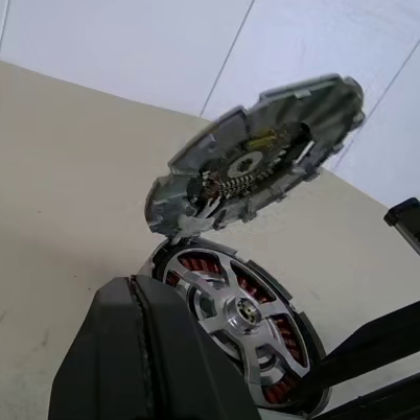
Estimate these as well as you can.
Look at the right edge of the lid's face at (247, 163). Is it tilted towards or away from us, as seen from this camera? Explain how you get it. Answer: Normal (right, down, forward): [0.42, 0.79, -0.46]
Result: away from us
